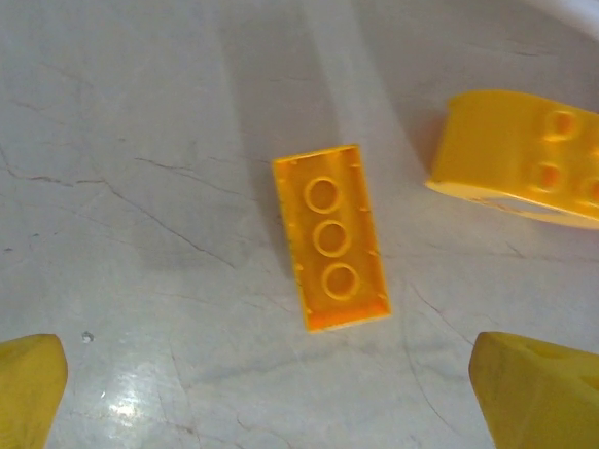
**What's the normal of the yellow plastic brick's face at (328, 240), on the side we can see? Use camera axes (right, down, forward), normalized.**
[0.12, 0.03, -0.99]

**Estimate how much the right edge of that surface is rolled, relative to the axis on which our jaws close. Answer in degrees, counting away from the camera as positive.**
2

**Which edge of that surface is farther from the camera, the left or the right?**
The right edge.

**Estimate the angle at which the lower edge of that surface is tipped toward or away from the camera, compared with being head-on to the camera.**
4 degrees away from the camera.

